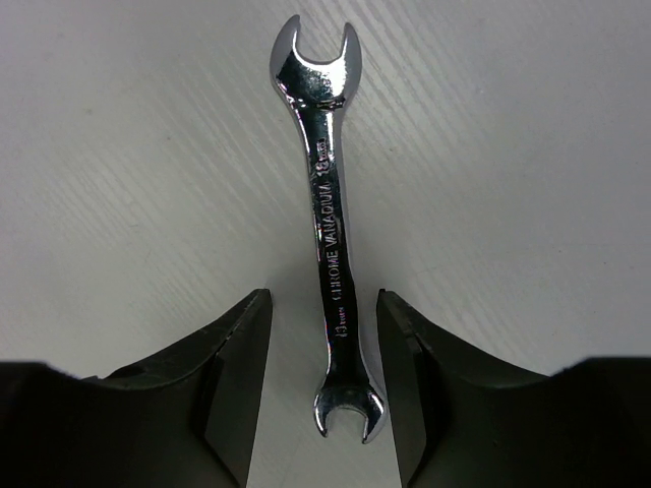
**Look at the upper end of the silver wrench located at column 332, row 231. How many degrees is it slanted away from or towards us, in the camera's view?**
Towards by 8 degrees.

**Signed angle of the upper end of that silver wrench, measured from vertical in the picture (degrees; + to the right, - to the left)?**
-6

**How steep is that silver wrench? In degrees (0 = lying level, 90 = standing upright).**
1 degree.

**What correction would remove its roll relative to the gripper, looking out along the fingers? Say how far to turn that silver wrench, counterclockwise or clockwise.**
Turn it CW by 8 degrees.

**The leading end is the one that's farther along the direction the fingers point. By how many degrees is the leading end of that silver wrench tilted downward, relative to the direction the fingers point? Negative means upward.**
-48

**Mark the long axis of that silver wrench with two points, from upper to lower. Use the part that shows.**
column 308, row 13 and column 354, row 443

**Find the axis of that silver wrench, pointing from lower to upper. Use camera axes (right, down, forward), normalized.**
(-0.11, -0.99, -0.13)

